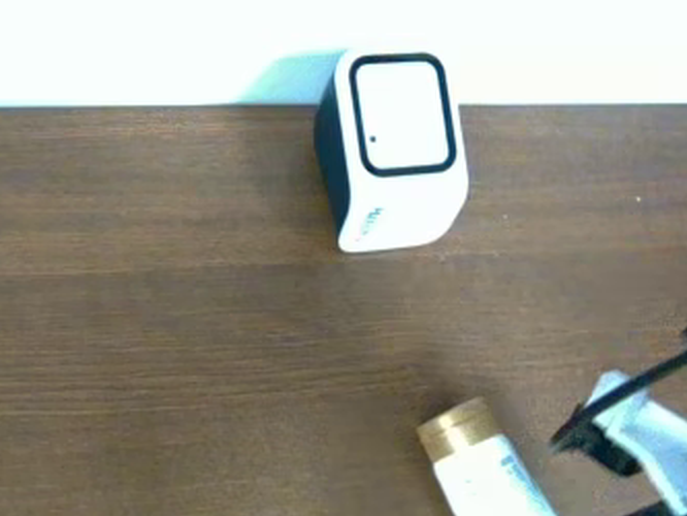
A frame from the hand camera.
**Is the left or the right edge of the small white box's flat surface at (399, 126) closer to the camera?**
the left edge

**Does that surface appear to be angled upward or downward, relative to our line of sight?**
upward

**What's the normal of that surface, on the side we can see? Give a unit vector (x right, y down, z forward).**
(0.34, -0.21, -0.92)

